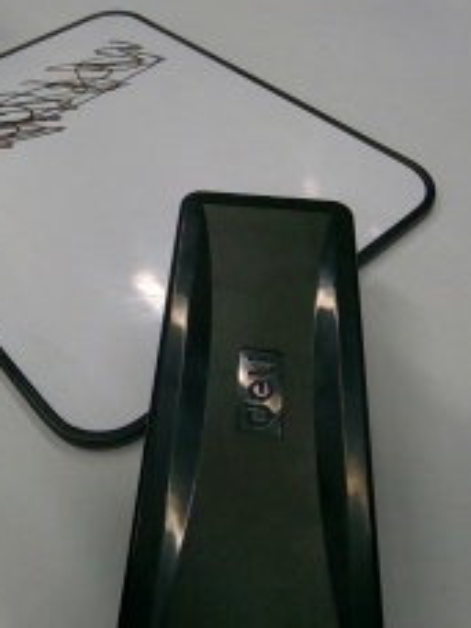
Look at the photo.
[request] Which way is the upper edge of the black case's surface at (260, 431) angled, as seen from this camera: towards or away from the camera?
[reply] Away.
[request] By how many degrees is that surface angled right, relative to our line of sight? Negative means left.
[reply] 5
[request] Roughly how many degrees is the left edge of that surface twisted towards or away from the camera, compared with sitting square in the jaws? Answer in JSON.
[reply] {"direction": "away", "degrees": 3}
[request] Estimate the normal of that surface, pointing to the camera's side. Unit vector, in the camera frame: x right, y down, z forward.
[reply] [0.04, -0.55, -0.83]
